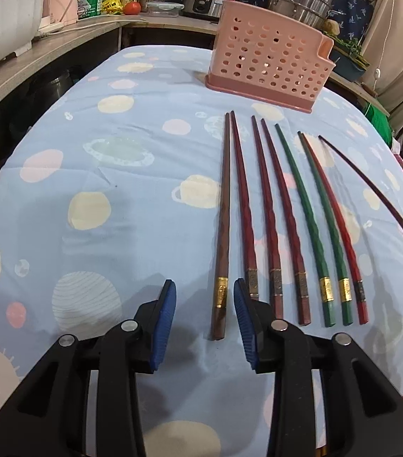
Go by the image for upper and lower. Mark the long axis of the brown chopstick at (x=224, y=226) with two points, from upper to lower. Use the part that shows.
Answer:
(x=226, y=113) and (x=217, y=340)
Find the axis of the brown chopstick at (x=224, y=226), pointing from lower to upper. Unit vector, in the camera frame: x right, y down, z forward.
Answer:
[0.09, -0.87, 0.49]
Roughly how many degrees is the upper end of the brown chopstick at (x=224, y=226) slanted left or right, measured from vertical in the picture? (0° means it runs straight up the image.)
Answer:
2° right.
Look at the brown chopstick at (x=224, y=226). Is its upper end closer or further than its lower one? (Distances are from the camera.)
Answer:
Further.
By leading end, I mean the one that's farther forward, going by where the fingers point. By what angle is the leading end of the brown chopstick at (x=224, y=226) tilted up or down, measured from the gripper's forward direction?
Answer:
45° up.
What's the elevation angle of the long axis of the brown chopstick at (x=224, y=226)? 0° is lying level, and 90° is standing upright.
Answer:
0°.
